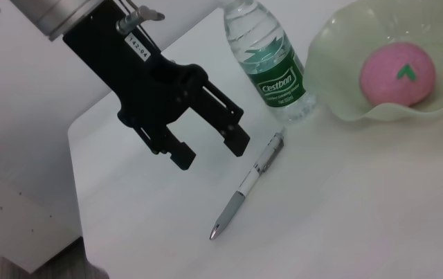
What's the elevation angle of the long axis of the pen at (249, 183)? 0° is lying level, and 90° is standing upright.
0°.
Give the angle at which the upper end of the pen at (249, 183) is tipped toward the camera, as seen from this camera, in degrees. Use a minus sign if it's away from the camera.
-16
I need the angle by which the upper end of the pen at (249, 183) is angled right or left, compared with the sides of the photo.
Right by 35°.
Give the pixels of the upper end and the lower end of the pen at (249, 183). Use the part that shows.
(286, 129) and (210, 239)
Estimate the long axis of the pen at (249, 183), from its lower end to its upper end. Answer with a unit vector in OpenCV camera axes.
(0.58, -0.75, 0.32)
